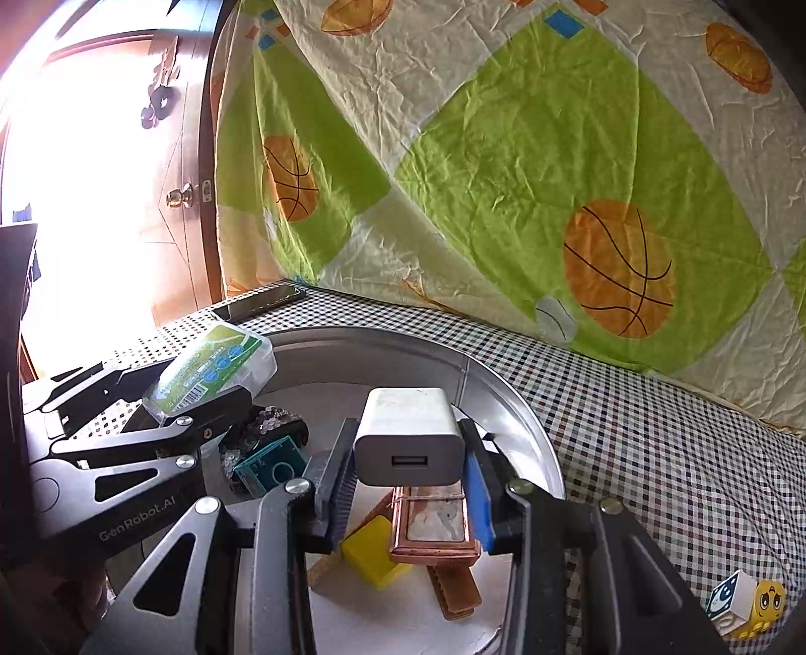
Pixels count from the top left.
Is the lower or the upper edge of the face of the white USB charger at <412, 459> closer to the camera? The upper edge
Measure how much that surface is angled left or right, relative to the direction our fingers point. 0 degrees
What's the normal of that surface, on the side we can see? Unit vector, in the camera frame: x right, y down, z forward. x=-0.02, y=0.10, z=-0.99
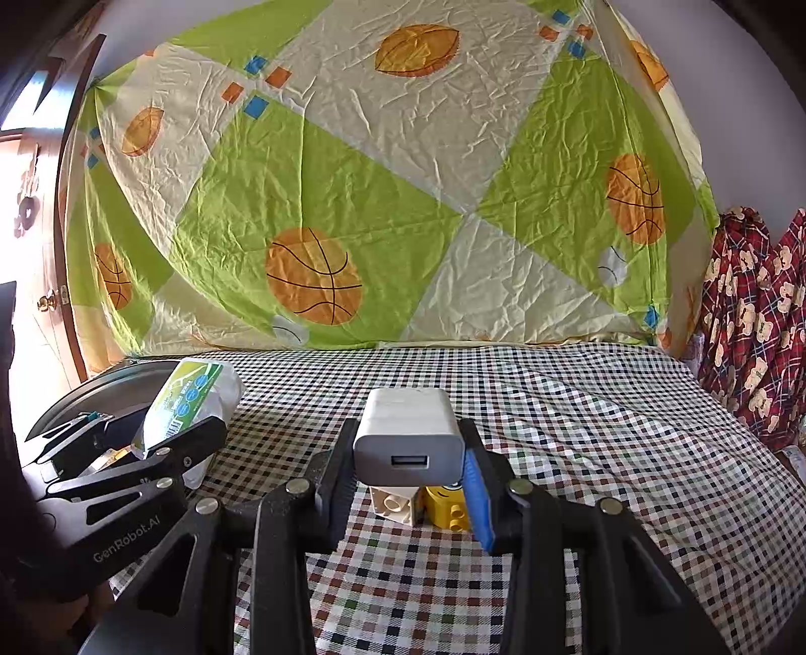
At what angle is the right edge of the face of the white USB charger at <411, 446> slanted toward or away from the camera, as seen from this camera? Toward the camera by 1 degree
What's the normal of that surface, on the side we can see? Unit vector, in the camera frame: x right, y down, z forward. x=-0.04, y=-0.02, z=-1.00
